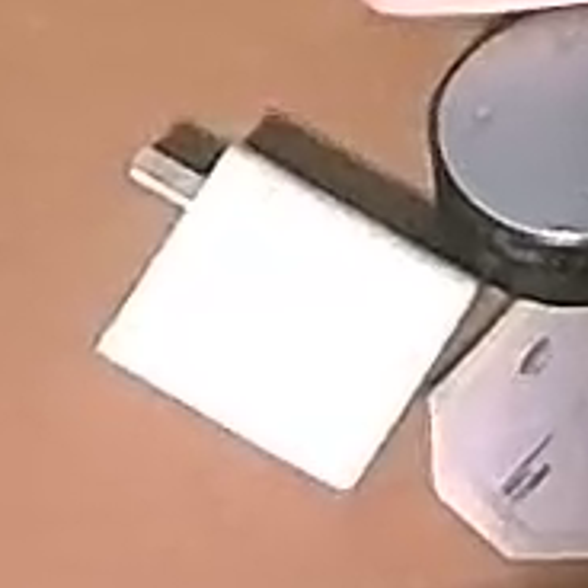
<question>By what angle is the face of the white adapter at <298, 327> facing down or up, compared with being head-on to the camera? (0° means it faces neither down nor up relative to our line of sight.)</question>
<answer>down by 1°</answer>
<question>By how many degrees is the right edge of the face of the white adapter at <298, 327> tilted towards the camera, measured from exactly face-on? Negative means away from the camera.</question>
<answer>-1</answer>
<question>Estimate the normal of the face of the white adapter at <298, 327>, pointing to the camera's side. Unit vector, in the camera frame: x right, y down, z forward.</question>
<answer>x=0.01, y=0.00, z=-1.00</answer>
